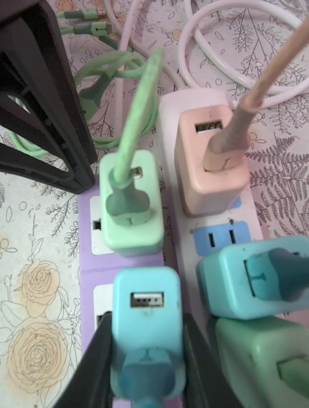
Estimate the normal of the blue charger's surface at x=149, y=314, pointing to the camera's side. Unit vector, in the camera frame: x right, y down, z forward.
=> (-0.01, -0.24, -0.97)
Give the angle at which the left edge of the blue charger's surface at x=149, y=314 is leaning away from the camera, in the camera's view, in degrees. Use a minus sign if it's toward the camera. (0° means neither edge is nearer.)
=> 2
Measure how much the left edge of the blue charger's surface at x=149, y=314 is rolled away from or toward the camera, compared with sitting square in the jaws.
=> 3° away from the camera.
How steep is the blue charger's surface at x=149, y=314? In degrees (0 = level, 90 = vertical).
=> 3°.
